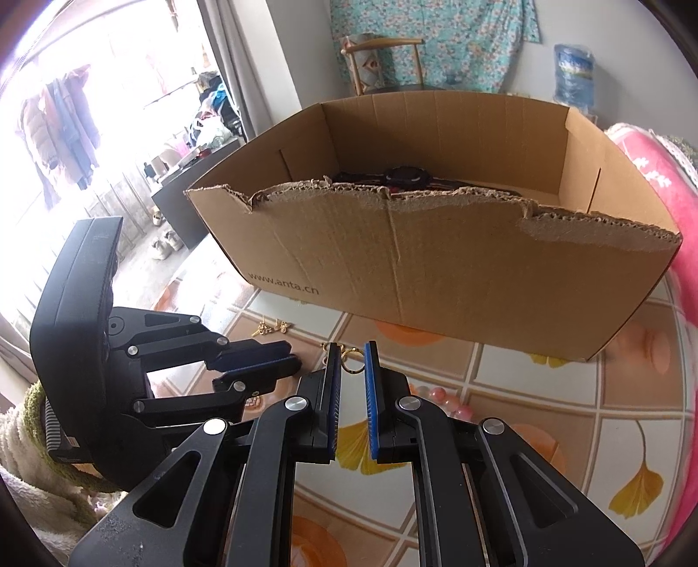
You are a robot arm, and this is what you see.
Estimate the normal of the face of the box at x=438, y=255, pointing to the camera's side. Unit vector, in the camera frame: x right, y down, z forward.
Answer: (-0.38, 0.76, -0.53)
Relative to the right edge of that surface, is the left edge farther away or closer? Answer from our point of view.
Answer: farther away
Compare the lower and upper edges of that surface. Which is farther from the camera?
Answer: lower
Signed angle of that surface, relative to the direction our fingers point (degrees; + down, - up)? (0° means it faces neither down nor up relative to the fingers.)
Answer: 41
